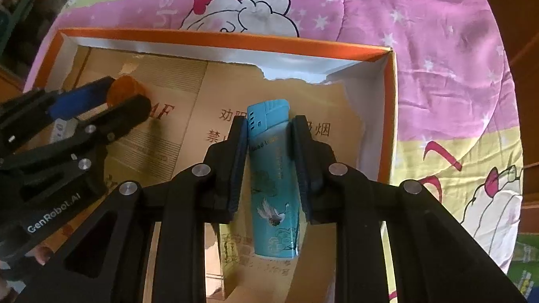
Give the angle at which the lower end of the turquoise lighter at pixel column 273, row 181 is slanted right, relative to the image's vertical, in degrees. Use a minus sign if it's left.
3
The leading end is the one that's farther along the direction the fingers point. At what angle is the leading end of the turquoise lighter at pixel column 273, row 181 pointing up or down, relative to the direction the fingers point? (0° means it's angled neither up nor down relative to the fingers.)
44° up
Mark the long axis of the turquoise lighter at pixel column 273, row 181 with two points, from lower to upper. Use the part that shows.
column 278, row 261 and column 269, row 100
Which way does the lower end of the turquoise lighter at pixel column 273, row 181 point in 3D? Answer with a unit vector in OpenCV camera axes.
x=0.05, y=0.99, z=-0.16
